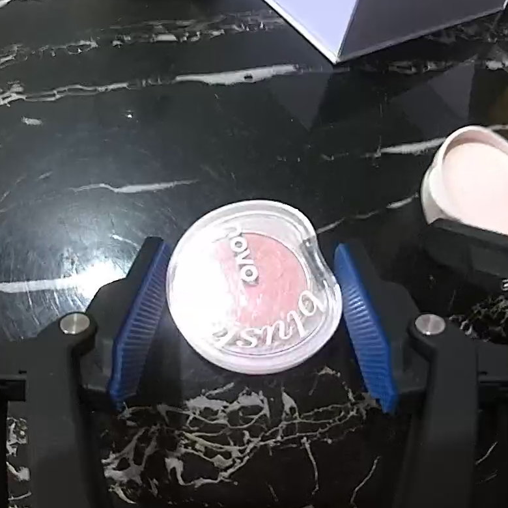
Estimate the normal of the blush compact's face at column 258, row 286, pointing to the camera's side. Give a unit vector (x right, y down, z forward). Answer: x=0.11, y=-0.36, z=-0.93
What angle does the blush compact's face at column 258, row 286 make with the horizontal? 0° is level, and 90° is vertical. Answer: 2 deg.
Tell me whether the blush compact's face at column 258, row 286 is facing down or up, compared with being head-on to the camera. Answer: Up.
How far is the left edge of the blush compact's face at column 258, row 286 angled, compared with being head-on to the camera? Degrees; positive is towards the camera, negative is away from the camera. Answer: 7
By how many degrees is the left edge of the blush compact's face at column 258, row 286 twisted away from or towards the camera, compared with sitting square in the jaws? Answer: Towards by 6 deg.
